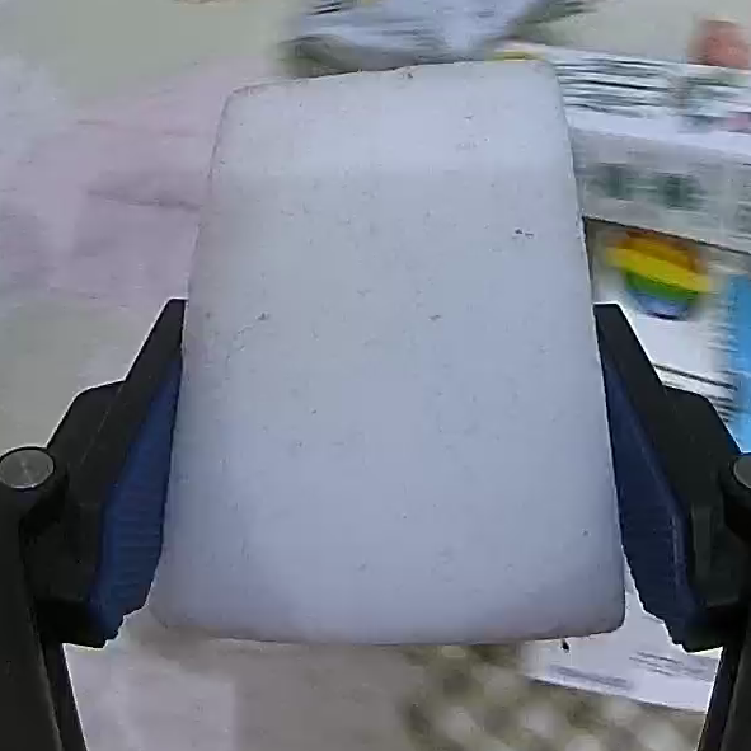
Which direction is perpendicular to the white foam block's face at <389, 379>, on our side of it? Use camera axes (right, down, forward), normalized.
x=-0.20, y=-0.34, z=-0.92
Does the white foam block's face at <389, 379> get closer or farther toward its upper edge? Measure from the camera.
Farther
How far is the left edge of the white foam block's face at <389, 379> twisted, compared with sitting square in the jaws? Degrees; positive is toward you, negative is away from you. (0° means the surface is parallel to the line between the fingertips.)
-11
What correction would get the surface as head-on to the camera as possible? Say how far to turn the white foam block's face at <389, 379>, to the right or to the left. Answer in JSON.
{"turn": "right", "degrees": 11}
